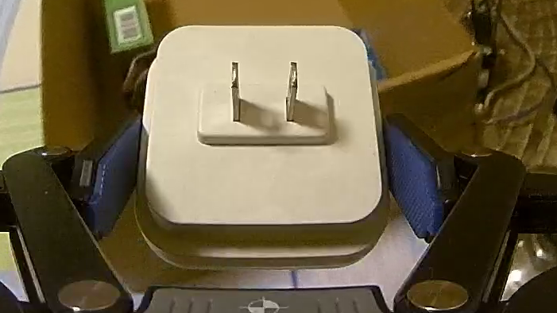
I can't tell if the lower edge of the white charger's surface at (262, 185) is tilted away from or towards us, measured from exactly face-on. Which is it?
towards
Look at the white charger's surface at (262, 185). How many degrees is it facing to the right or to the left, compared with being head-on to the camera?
left by 2°
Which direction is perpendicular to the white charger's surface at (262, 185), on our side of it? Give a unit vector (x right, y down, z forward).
(-0.01, -0.47, -0.88)
